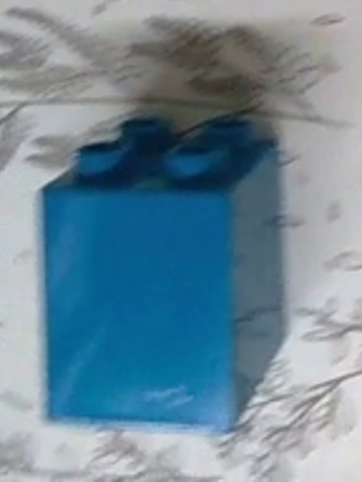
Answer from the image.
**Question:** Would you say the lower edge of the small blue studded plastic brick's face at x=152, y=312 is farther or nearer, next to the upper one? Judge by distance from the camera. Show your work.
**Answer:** Normal (right, down, forward): x=-0.37, y=0.30, z=-0.88
Result: farther

